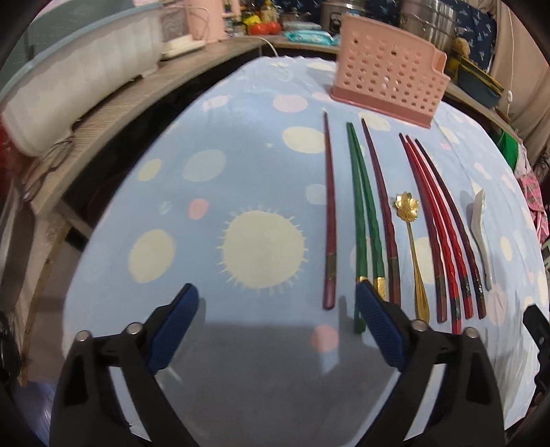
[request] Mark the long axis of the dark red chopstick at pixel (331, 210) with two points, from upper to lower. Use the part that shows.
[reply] (324, 111) and (329, 309)
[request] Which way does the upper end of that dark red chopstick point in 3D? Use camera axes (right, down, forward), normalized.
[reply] [0.13, -0.85, 0.50]
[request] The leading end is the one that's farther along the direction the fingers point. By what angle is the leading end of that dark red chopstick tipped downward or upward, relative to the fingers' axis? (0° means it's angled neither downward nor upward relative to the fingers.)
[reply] 44 deg up.
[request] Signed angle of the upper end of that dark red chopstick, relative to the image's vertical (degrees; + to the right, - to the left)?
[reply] -1
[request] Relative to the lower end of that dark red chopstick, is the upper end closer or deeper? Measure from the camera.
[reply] Deeper.
